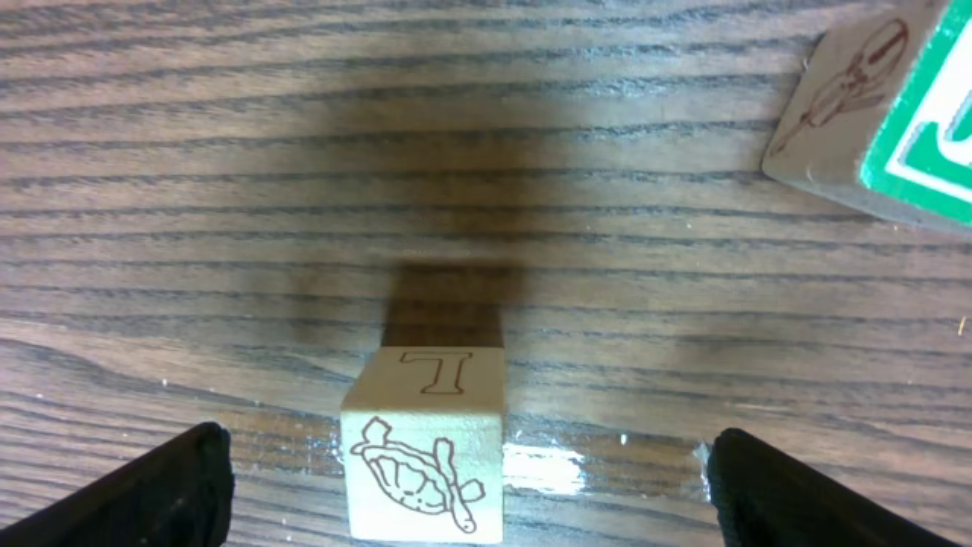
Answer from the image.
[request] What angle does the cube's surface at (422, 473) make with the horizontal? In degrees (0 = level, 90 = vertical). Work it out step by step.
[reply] Normal (right, down, forward): (-0.08, 0.21, -0.97)
Up: (-0.05, 0.25, -0.97)
Result: 3°
